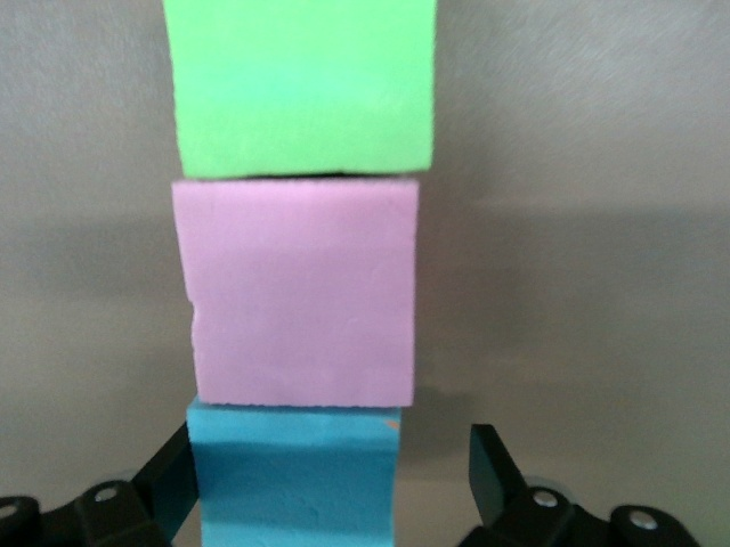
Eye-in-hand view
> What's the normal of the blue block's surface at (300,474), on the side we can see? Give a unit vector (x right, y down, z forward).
[-0.04, 0.25, -0.97]
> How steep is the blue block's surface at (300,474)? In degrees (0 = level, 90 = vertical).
2 degrees
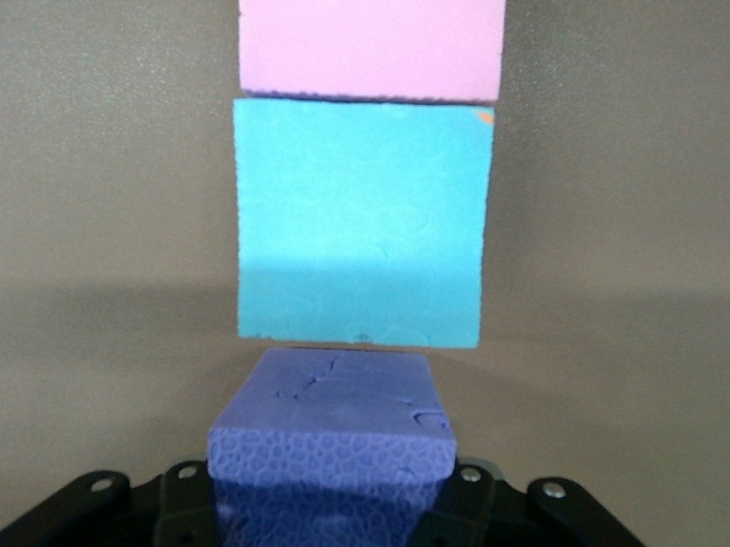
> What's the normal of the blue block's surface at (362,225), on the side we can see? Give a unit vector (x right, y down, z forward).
[-0.04, 0.11, -0.99]
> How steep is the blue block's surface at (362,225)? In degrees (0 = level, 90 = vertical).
3 degrees
